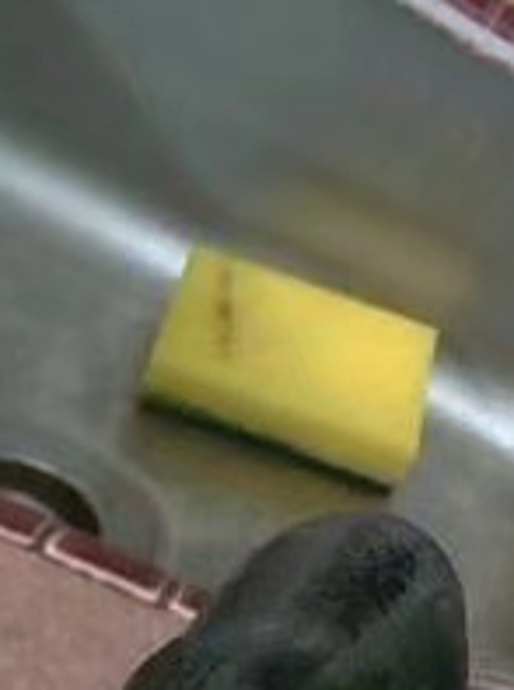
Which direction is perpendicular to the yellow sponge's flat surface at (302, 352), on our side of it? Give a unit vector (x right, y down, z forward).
(0.27, -0.61, -0.74)
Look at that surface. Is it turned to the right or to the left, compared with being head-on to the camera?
Right
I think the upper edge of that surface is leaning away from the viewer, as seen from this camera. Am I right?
Yes
